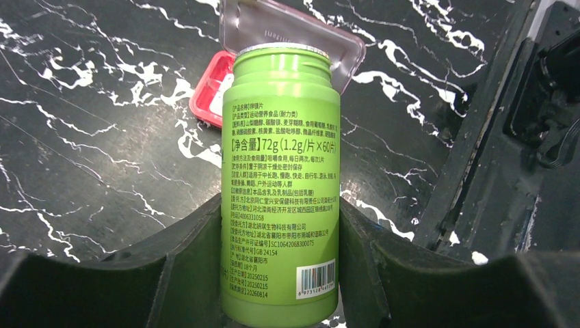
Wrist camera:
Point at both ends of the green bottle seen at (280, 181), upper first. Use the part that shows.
(287, 42) and (273, 327)
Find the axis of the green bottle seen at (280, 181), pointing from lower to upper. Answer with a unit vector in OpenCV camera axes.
[0.05, -1.00, 0.04]
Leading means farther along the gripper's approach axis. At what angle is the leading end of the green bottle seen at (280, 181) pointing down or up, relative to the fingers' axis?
38 degrees up
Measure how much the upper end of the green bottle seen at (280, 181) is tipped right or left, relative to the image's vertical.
3 degrees right
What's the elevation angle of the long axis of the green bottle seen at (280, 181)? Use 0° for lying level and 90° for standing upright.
13 degrees
